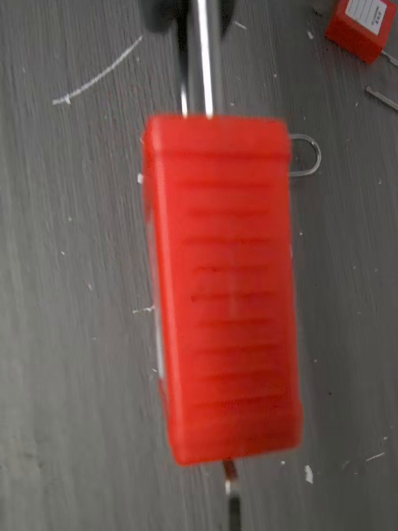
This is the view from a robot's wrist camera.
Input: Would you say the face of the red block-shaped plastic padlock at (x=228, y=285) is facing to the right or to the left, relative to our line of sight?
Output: right
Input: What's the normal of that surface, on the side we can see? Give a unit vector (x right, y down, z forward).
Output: x=0.13, y=-0.09, z=-0.99
